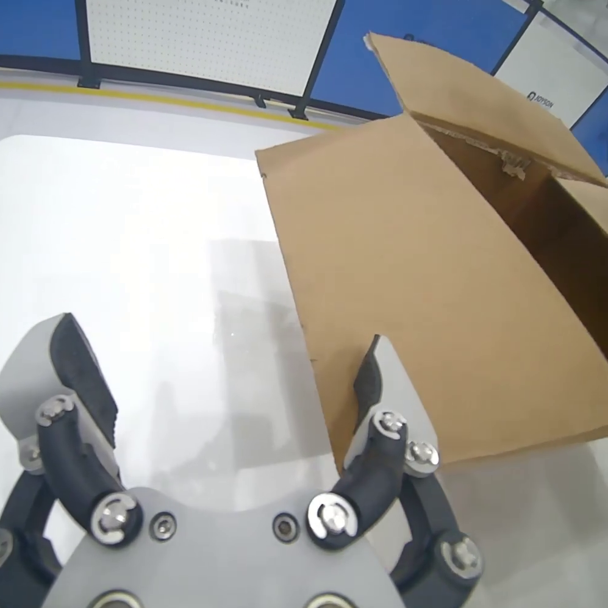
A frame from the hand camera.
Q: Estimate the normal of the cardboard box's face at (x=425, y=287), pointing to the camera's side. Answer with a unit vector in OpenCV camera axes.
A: [-0.01, -0.50, -0.87]
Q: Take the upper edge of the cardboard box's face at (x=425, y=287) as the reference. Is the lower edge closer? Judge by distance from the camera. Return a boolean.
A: true
